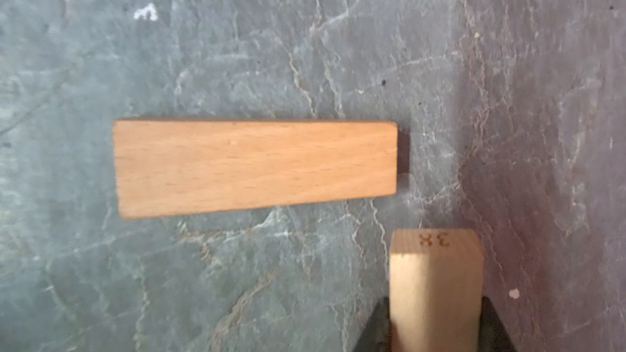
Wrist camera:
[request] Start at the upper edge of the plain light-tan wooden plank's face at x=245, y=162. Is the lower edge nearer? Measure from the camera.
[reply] No
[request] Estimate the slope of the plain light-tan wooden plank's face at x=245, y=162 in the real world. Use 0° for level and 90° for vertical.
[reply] 1 degree
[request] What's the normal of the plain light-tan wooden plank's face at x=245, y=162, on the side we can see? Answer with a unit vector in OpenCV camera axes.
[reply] (0.07, 0.19, -0.98)
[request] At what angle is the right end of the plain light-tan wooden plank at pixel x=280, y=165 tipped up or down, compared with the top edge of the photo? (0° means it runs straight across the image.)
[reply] Up by 2 degrees
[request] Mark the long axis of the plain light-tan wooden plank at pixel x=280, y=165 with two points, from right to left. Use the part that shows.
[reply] x=397, y=160 and x=112, y=171
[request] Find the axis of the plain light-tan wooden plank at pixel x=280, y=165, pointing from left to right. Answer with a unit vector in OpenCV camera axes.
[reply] (1.00, -0.04, 0.06)
